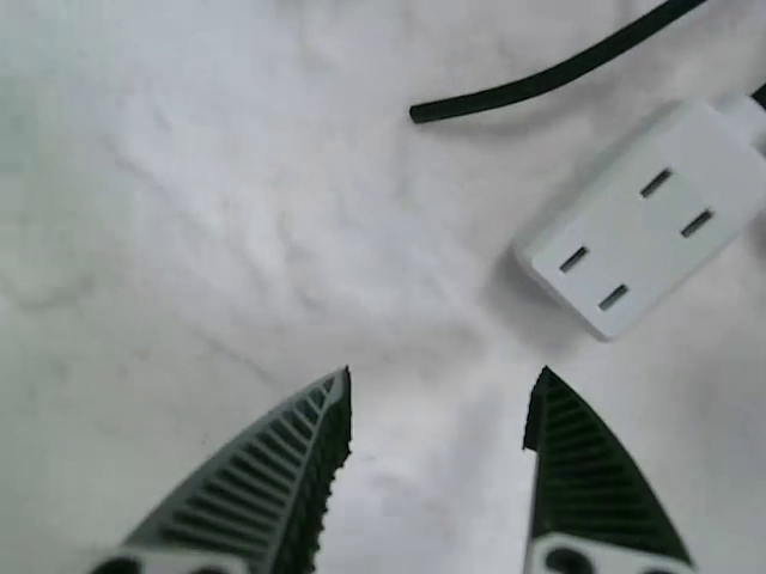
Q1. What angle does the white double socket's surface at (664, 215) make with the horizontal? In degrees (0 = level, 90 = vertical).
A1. 6 degrees

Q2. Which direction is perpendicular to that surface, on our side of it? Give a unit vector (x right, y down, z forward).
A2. x=-0.14, y=0.21, z=-0.97

